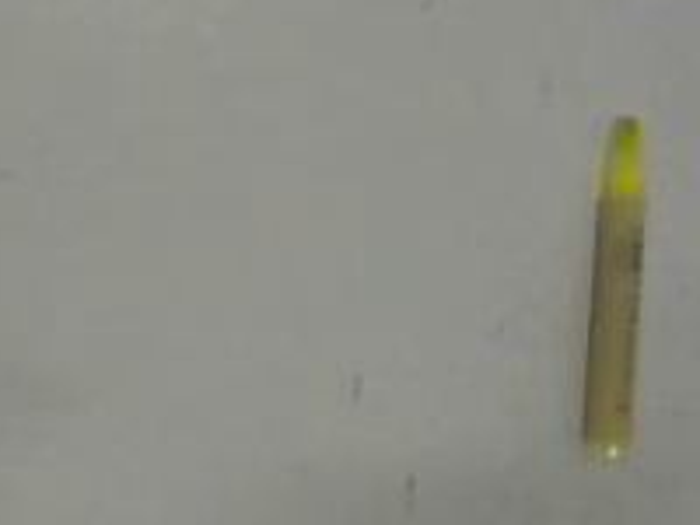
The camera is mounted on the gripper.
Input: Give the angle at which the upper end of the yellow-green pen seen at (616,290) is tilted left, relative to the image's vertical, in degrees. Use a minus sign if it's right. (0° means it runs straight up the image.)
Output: -4
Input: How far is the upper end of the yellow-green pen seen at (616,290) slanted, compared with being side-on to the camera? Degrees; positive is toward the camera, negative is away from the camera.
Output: -7
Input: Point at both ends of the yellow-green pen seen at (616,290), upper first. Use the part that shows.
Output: (627,120) and (606,457)
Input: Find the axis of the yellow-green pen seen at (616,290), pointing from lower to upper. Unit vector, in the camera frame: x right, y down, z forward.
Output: x=0.04, y=-0.99, z=0.14
